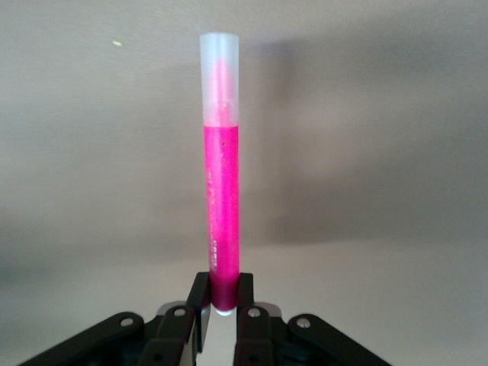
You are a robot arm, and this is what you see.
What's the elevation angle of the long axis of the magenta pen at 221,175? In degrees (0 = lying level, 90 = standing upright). 9°
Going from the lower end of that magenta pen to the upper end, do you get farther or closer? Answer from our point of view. closer
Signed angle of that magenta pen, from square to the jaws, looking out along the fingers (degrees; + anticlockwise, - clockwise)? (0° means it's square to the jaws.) 0
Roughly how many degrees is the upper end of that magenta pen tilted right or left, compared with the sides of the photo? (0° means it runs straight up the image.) left by 2°
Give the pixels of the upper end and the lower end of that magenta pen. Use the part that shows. 218,33 and 225,314
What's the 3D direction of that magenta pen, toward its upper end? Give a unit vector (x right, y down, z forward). [0.00, -0.96, -0.28]
